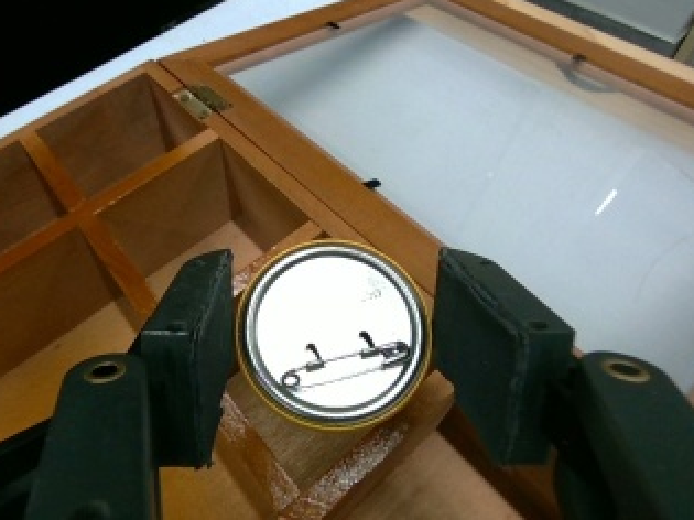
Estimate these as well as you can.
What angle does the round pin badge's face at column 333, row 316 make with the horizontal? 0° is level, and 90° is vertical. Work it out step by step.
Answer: Normal (right, down, forward): (0.09, -0.39, -0.92)
Up: (-0.02, -0.55, -0.84)
Result: 12 degrees.
